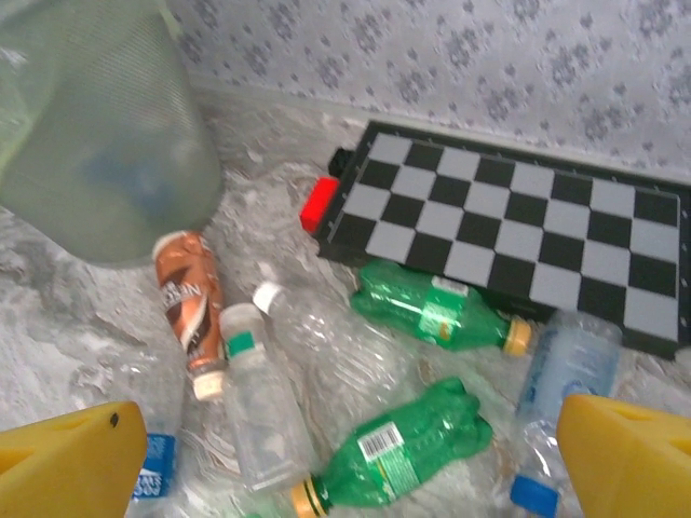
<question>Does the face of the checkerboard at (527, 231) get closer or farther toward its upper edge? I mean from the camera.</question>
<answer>Farther.</answer>
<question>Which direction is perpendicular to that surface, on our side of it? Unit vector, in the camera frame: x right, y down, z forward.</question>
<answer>(-0.09, -0.50, -0.86)</answer>
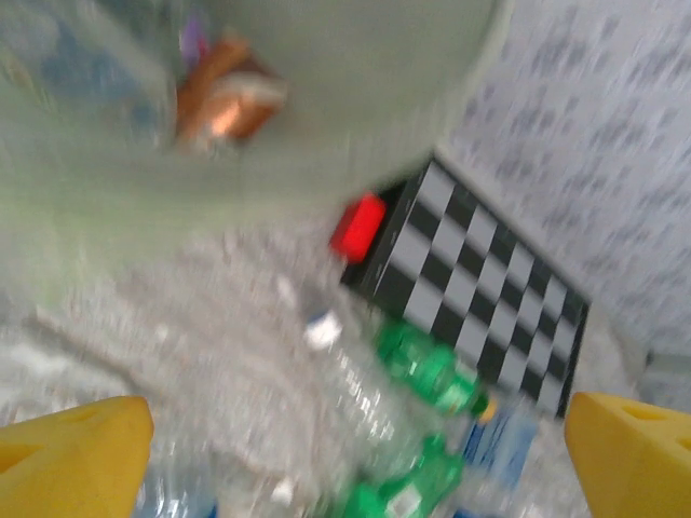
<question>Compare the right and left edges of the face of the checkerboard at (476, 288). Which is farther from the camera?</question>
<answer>Right.</answer>
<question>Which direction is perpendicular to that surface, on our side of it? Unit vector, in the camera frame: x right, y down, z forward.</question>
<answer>(0.52, -0.11, -0.85)</answer>
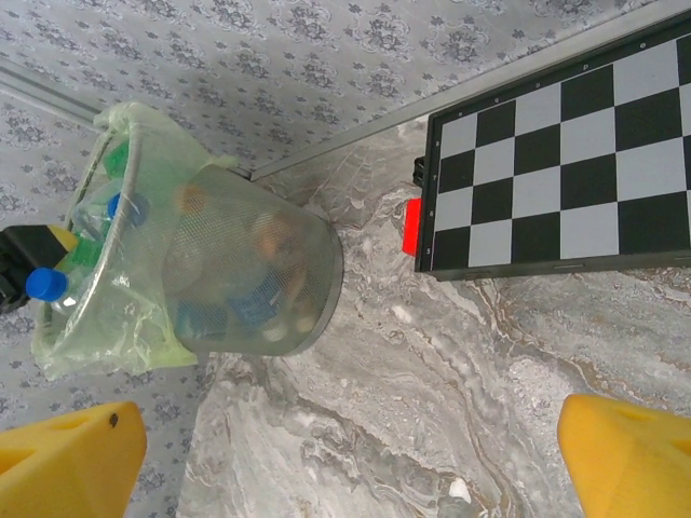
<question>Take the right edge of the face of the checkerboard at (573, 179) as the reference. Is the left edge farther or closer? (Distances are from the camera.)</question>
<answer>Farther.</answer>
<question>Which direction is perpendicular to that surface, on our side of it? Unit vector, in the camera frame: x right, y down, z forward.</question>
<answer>(-0.71, -0.26, -0.65)</answer>
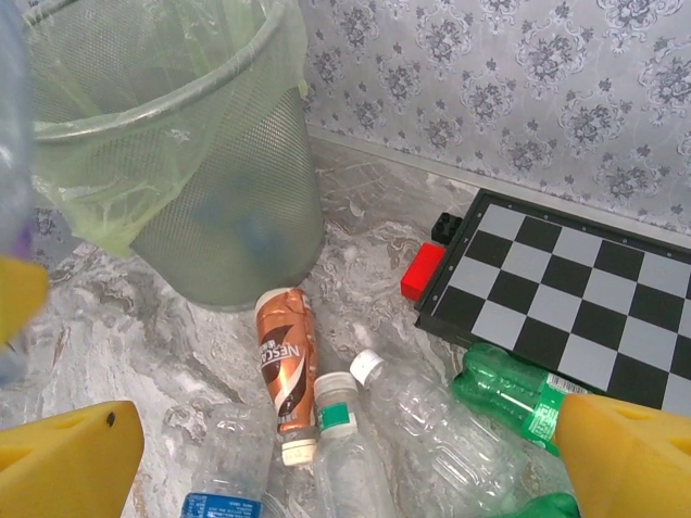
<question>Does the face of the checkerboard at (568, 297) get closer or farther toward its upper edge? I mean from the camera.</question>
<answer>Farther.</answer>
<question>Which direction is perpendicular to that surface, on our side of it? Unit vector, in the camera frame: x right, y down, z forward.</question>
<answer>(-0.15, -0.57, -0.81)</answer>
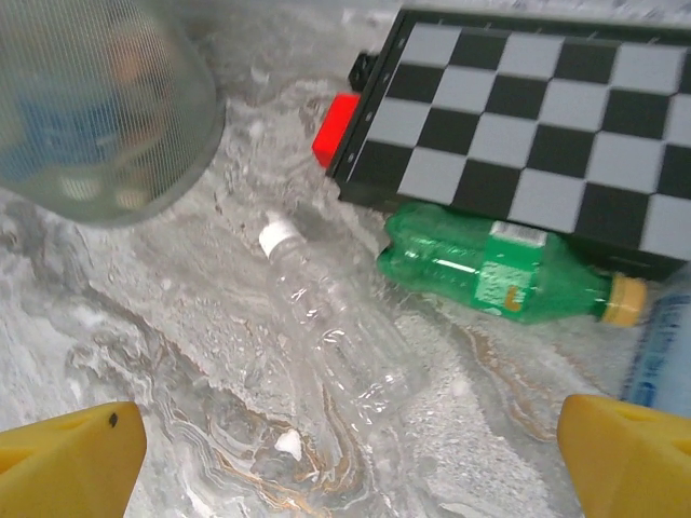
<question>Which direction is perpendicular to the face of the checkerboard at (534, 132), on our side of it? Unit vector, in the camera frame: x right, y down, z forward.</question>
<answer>(-0.24, -0.36, -0.90)</answer>
